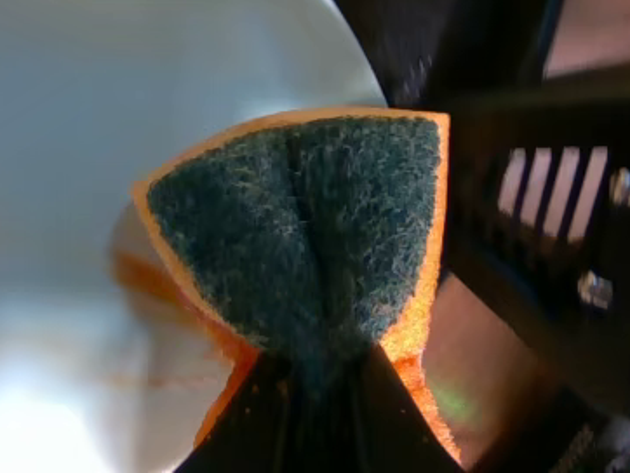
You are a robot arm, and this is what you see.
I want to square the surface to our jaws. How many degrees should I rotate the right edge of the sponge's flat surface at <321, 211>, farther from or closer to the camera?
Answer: Turn it closer to the camera by 6°.
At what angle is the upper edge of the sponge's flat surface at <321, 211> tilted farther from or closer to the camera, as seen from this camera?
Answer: Farther by 3°.
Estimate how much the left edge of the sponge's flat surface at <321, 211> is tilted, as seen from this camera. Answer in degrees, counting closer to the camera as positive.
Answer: 6
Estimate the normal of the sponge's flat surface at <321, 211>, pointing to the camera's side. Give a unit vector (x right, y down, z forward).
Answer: (0.10, -0.01, -1.00)
